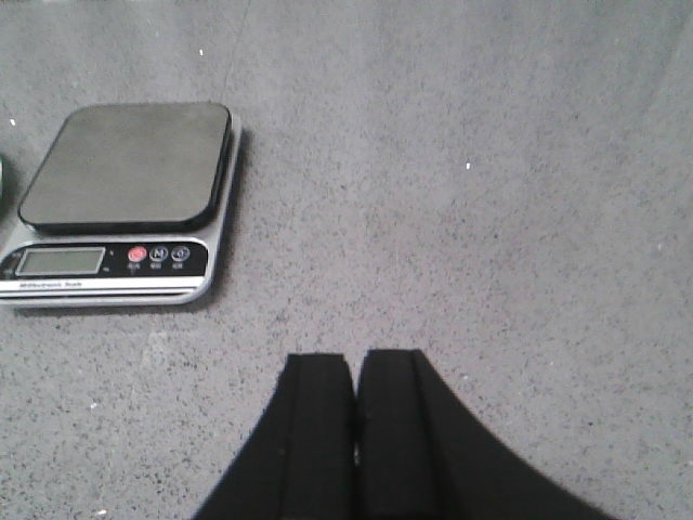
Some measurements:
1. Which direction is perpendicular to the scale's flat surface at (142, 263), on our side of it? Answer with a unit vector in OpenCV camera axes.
(-0.02, -0.55, -0.84)
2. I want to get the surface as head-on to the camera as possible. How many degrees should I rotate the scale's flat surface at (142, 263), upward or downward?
turn it 35 degrees down
